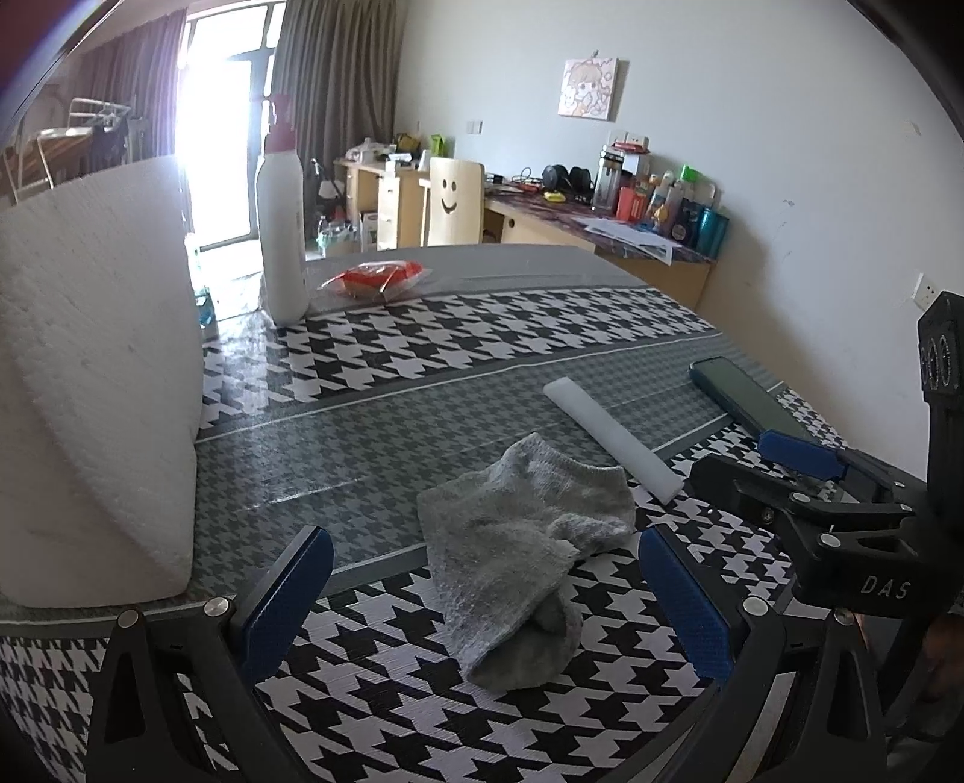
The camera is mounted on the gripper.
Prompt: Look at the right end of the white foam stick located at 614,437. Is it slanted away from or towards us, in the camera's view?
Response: towards us

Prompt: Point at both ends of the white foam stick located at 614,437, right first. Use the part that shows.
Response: 675,497 and 550,379

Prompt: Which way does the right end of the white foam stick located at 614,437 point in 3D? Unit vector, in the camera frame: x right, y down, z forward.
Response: (0.55, 0.58, -0.59)

